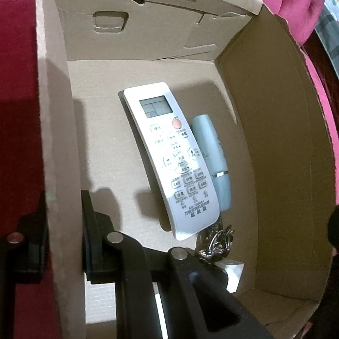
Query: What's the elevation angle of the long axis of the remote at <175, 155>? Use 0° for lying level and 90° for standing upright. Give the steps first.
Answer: Ends: upper <140, 81>; lower <200, 233>
Axis, lower to upper (right, down, forward): x=-0.36, y=-0.92, z=0.11
Up: x=0.43, y=-0.23, z=-0.87
Result: 3°
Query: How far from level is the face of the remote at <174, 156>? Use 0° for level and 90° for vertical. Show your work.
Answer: Normal (right, down, forward): x=0.40, y=-0.26, z=-0.88
Up: x=0.43, y=-0.23, z=-0.87
Result: 3°
